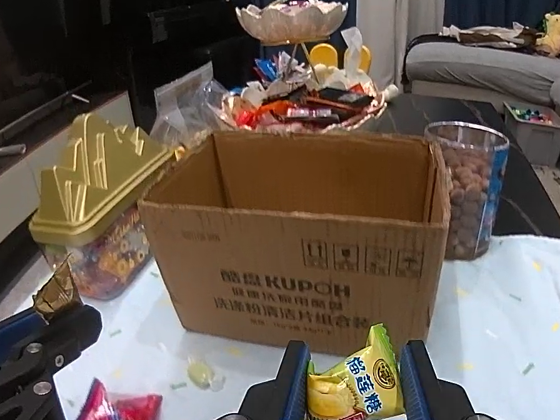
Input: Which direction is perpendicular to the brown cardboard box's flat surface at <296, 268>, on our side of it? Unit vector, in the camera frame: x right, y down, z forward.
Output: (-0.30, 0.55, -0.78)
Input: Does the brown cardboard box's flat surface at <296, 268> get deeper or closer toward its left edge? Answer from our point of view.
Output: Deeper
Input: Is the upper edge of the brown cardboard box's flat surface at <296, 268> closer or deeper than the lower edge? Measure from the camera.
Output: Closer
